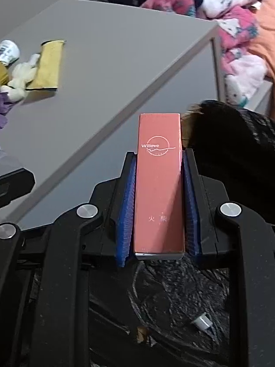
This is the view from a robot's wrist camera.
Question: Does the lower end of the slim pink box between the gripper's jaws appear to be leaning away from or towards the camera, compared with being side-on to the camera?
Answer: towards

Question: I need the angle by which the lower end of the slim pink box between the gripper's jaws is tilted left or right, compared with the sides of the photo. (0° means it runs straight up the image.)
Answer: right by 1°

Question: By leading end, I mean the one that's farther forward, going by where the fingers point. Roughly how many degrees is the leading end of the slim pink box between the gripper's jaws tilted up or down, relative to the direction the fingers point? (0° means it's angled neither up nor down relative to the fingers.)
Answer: up by 32°

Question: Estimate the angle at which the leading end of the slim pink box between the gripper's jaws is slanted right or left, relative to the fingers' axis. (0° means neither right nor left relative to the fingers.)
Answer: left by 1°

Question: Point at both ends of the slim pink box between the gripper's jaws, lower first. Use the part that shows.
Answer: 160,259 and 158,113

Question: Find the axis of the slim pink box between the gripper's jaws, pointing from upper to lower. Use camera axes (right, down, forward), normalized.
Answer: x=-0.03, y=0.92, z=-0.40

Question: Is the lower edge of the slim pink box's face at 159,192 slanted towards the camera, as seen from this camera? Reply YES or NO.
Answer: YES

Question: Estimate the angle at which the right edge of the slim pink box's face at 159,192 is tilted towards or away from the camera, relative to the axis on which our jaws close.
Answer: towards by 4°

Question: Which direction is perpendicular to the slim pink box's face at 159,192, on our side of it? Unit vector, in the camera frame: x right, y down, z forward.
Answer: x=-0.14, y=-0.40, z=-0.91

